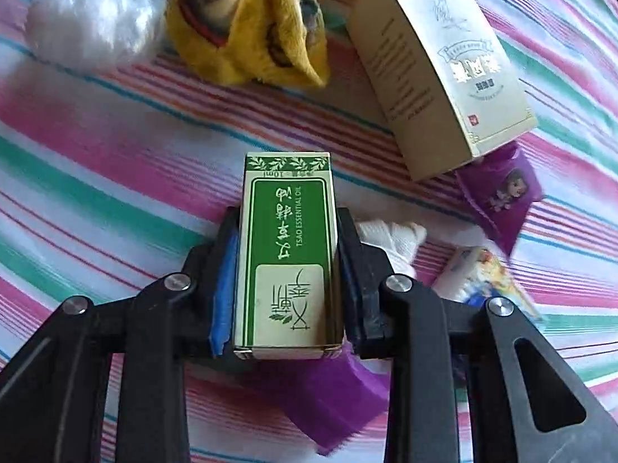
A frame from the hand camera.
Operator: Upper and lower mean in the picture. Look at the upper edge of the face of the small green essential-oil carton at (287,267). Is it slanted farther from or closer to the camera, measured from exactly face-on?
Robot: Farther.
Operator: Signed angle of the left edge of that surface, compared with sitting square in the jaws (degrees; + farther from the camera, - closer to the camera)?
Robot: 3
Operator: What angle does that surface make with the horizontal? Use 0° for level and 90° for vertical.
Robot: 29°.
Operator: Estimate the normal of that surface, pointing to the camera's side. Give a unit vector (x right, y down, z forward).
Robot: (0.01, -0.42, -0.91)
